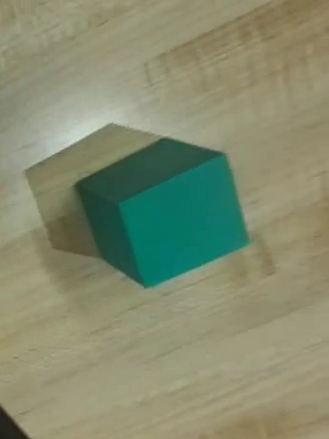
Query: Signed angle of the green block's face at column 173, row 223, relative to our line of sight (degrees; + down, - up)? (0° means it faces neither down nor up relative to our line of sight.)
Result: 15
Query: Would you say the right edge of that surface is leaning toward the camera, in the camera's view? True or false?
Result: False.
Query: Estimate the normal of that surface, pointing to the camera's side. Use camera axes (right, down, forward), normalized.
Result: [0.45, 0.22, -0.86]
